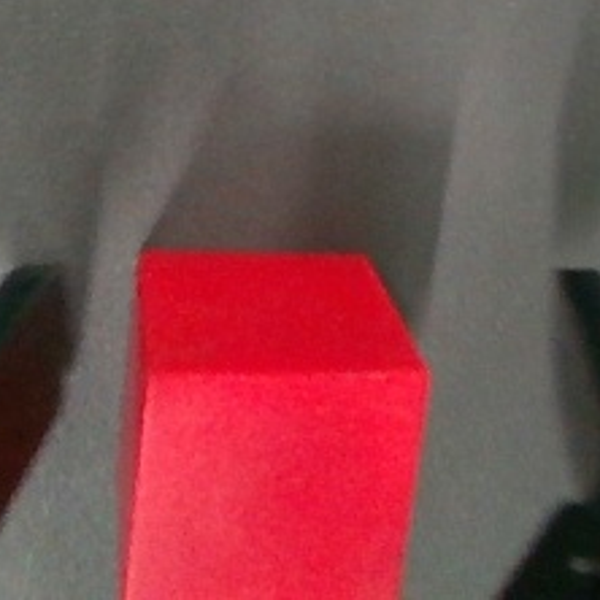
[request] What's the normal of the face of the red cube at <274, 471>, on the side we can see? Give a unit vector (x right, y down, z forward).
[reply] x=0.18, y=0.42, z=-0.89
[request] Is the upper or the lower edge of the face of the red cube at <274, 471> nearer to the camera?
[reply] Upper
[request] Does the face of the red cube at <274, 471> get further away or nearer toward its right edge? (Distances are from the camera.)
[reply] Further away
